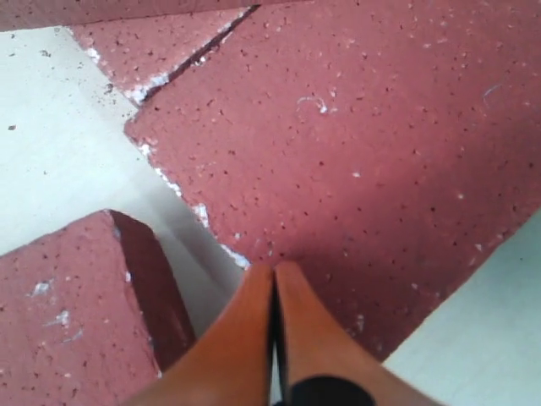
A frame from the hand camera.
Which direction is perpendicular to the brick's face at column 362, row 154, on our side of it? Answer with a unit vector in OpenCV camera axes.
(-0.11, -0.22, -0.97)
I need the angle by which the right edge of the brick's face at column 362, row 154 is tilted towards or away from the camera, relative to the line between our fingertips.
Towards the camera by 7°.
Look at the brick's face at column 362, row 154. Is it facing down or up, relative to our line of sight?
Up.
